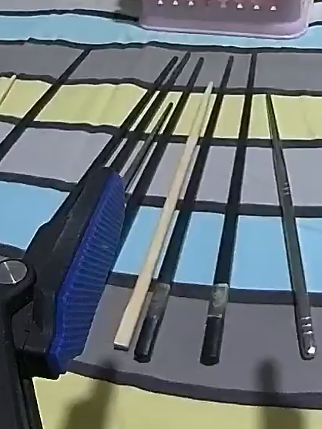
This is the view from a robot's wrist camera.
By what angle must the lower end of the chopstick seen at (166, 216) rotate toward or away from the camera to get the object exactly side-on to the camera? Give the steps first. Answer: Ends: lower (120, 349); upper (212, 82)
Axis, upper to lower (right, down, forward): [-0.27, 0.76, -0.59]
Result: turn it 40° away from the camera
